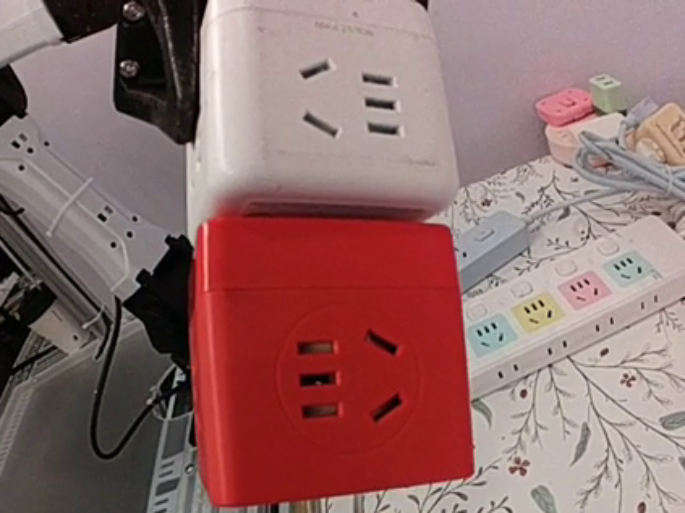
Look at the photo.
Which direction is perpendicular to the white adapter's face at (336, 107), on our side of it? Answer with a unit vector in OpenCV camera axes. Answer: (0.34, -0.28, -0.90)
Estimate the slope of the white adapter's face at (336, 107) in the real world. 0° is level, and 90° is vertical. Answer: 58°.
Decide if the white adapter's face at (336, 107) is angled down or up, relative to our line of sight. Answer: Up.
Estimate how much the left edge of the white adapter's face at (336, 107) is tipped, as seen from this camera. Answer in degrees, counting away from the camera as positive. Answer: -22
